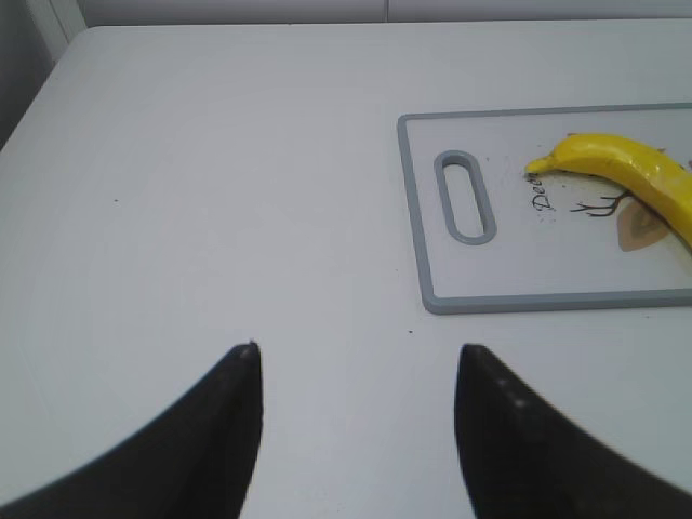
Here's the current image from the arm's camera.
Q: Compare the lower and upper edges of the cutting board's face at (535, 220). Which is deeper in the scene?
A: Upper
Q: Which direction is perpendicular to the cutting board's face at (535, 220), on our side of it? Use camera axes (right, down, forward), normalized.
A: (-0.02, -0.61, -0.79)
